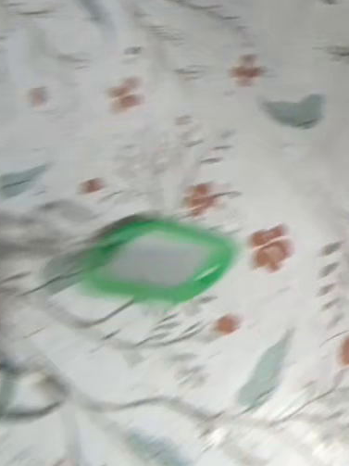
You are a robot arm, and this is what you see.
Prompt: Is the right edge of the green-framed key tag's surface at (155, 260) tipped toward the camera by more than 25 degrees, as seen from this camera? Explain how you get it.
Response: Normal (right, down, forward): [-0.64, -0.07, -0.77]
Result: yes

